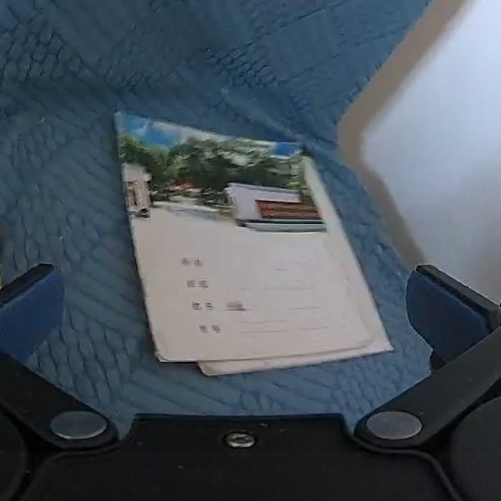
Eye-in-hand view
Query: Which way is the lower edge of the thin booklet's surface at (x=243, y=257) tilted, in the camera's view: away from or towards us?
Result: towards
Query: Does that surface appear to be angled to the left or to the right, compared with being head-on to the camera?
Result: right
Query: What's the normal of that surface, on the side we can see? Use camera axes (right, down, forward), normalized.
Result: (0.52, -0.50, -0.69)
